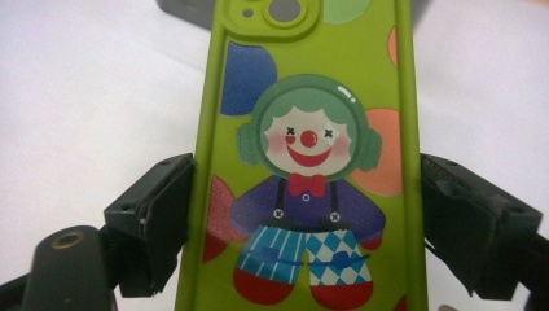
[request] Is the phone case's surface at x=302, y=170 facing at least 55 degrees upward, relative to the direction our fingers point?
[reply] no
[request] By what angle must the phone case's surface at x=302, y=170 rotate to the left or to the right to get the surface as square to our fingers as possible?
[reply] turn it right by 6 degrees
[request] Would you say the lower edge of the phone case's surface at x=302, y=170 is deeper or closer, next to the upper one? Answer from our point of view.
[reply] closer
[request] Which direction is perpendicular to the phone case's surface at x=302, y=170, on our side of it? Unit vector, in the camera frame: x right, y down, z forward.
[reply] [-0.08, -0.24, -0.97]
